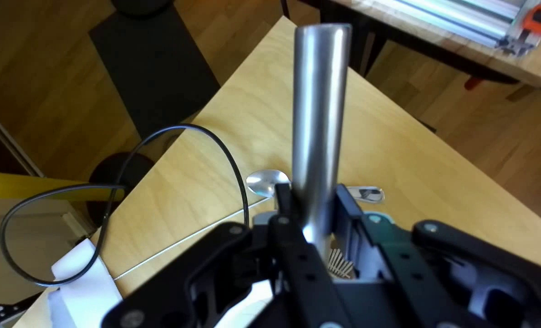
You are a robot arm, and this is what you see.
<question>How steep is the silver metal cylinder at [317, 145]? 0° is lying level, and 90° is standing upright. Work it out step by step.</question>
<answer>Ends: upper [322, 24]; lower [312, 259]
Axis, lower to upper (right, down, forward): (-0.02, -0.92, -0.38)
Up: (-0.15, -0.08, -0.99)
Result: 27°</answer>
